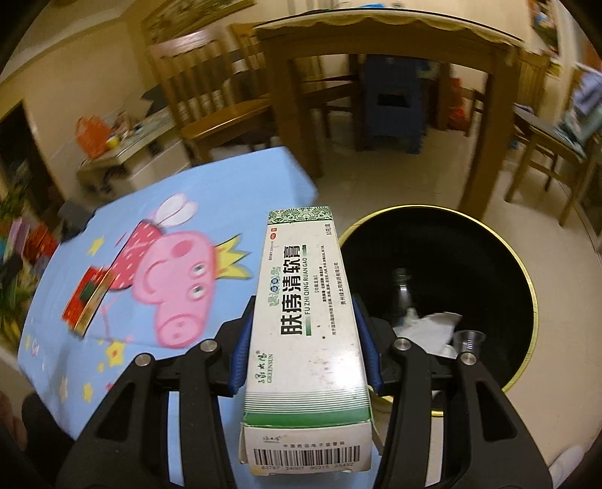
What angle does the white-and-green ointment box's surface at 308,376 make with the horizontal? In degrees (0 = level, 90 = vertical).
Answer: 8 degrees.
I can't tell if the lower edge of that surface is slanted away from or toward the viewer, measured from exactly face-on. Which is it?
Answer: Toward.
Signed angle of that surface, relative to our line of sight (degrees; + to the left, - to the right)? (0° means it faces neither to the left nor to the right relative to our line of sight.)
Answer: 3
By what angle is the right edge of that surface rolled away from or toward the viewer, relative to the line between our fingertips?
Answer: Toward by 4 degrees.
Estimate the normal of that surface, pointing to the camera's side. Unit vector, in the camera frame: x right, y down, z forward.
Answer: (-0.07, -0.80, -0.60)
